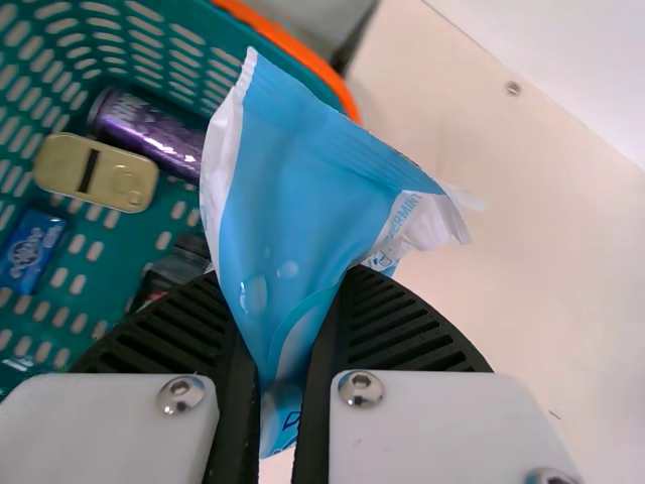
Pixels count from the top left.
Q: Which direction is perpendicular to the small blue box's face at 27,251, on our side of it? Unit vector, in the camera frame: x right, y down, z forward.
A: x=0.27, y=-0.04, z=-0.96
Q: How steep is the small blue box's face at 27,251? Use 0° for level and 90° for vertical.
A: 4°.
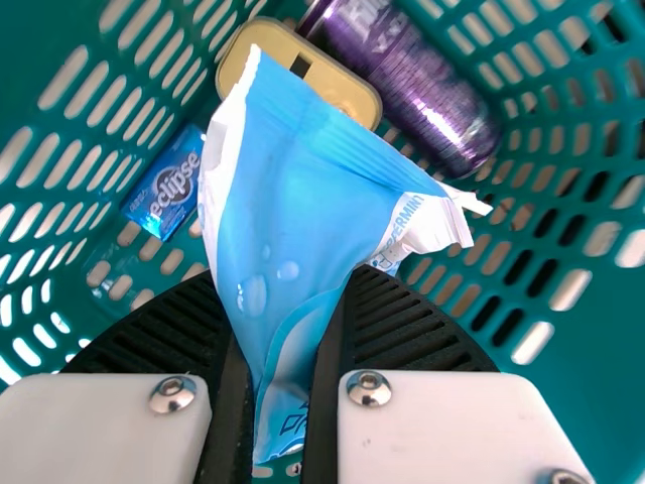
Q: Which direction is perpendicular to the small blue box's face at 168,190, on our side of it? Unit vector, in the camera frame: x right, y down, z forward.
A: x=0.13, y=0.16, z=-0.98
